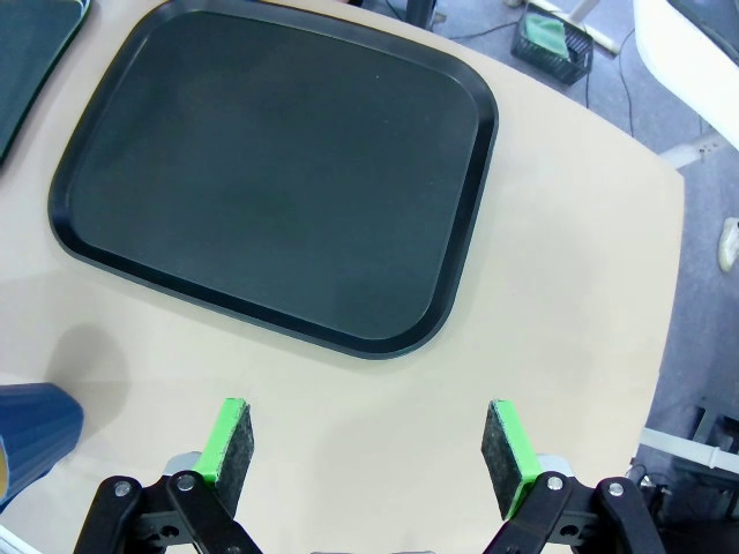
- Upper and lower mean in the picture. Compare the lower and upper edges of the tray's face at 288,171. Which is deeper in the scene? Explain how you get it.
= Normal (right, down, forward): x=0.13, y=-0.10, z=-0.99
Result: the upper edge
